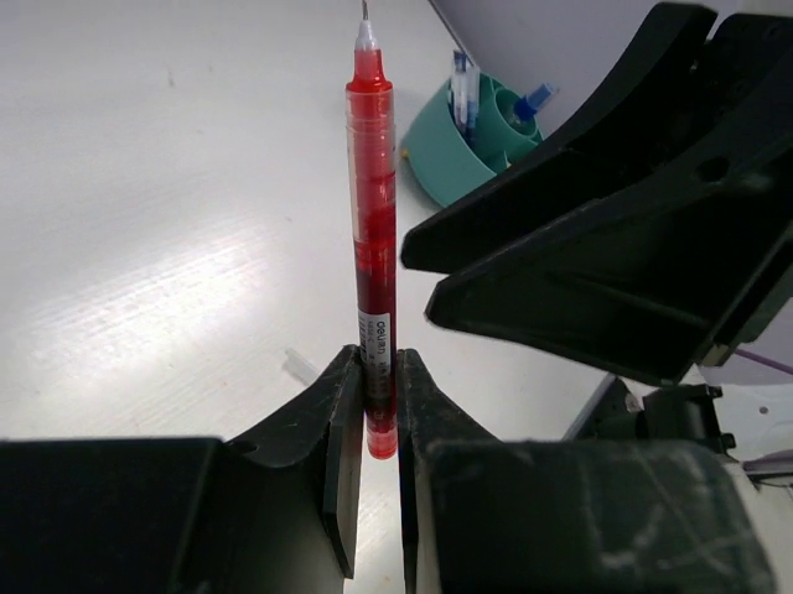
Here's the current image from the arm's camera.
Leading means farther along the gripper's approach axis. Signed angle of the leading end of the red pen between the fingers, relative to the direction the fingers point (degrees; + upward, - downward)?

75

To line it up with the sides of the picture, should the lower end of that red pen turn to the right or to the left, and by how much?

Turn it 2 deg left

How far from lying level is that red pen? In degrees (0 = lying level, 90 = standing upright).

47 deg

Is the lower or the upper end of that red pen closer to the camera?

Upper

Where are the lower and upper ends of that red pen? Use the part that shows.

(x=382, y=459) and (x=366, y=0)

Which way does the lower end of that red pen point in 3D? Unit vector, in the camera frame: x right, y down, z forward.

(0.00, 0.82, 0.58)

